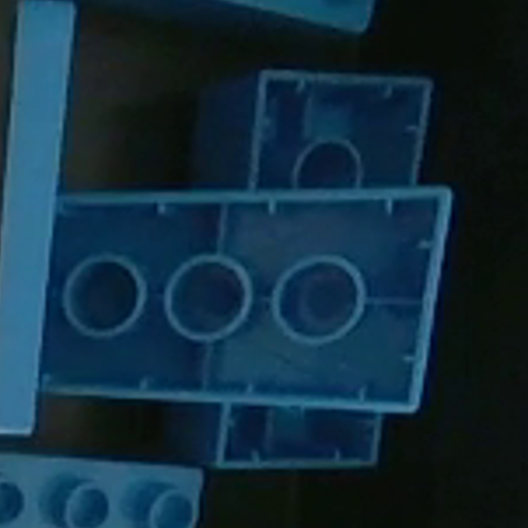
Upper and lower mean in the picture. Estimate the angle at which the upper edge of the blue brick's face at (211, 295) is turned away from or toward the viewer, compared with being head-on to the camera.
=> Toward by 5°
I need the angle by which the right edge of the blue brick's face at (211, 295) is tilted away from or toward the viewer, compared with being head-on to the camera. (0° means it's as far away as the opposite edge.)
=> Toward by 4°
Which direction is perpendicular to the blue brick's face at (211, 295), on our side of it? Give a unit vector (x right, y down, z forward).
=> x=-0.04, y=0.07, z=-1.00
